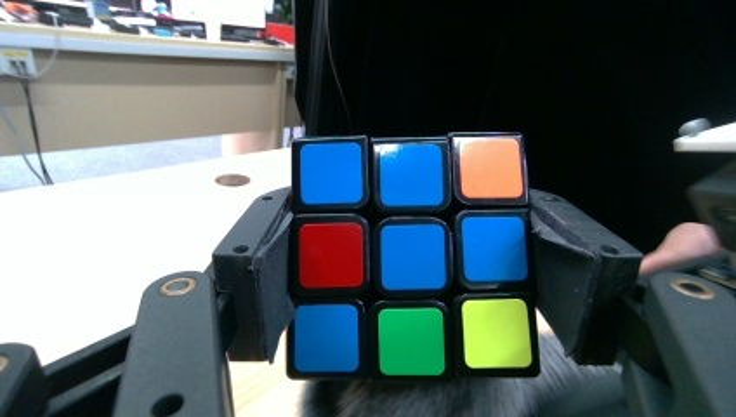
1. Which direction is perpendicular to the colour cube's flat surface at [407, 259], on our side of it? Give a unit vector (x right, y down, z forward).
x=-0.05, y=-0.14, z=-0.99
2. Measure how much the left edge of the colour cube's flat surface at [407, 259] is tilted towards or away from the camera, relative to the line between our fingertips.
3° away from the camera
